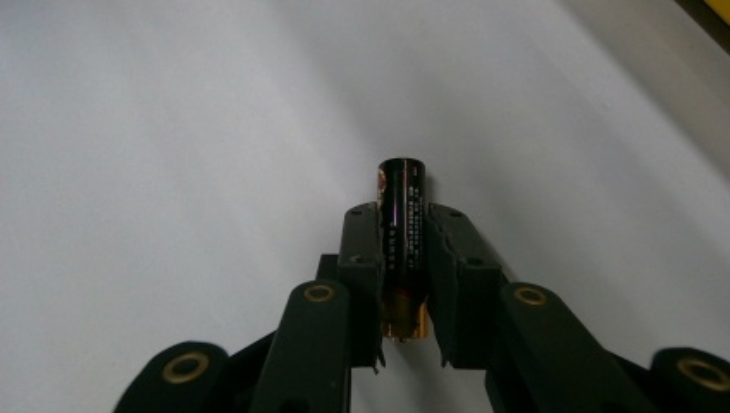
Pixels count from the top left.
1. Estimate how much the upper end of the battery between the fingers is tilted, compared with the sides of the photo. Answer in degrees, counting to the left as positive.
2
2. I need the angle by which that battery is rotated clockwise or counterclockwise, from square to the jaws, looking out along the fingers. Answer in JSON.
{"direction": "CCW", "degrees": 2}
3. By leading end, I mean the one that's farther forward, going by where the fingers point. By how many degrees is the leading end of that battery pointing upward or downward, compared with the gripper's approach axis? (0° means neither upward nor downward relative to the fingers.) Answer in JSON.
{"direction": "up", "degrees": 58}
